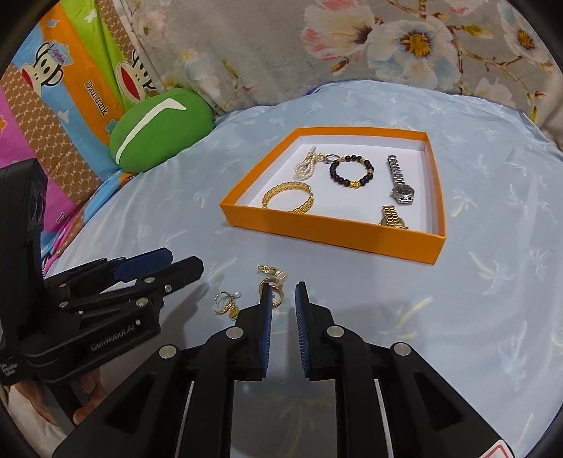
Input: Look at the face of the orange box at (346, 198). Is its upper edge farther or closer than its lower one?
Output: Farther
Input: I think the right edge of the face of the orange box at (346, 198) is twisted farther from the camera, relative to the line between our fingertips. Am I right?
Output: Nope
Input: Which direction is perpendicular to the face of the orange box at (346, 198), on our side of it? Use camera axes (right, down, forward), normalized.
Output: (-0.25, -0.69, -0.68)
